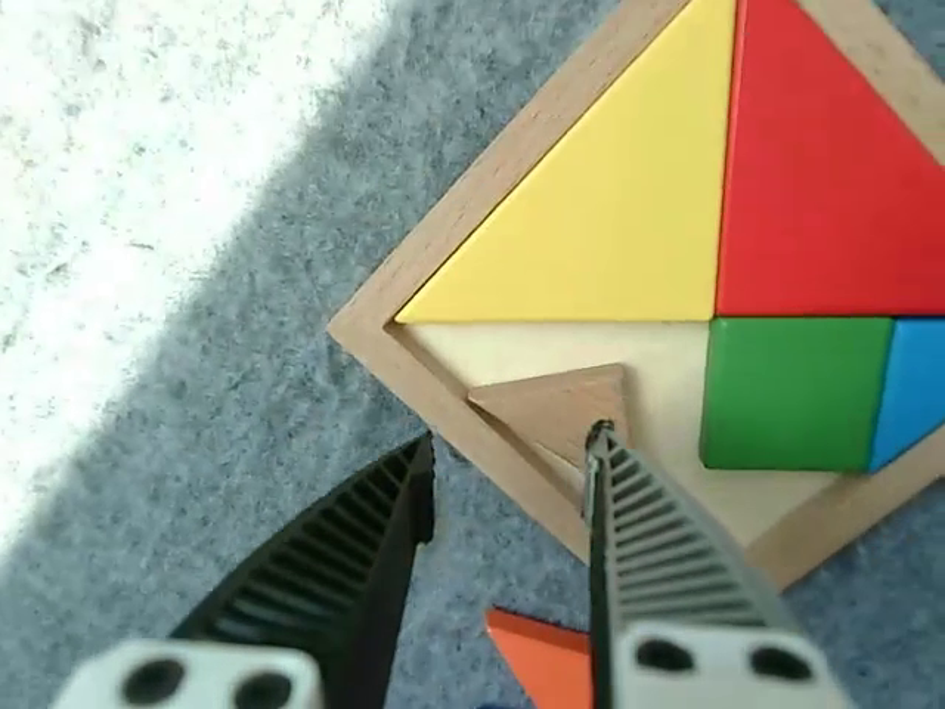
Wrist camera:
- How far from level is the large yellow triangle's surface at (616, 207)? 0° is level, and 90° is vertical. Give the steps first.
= Normal (right, down, forward): (-0.13, 0.29, -0.95)
Up: (-0.11, 0.30, -0.95)
Result: 1 degree
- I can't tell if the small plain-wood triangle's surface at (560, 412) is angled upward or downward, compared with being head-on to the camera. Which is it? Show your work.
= Normal (right, down, forward): (-0.10, 0.32, -0.94)
Result: down
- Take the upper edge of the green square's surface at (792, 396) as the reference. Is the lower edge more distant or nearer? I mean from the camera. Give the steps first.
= Normal (right, down, forward): (-0.12, 0.31, -0.94)
Result: more distant
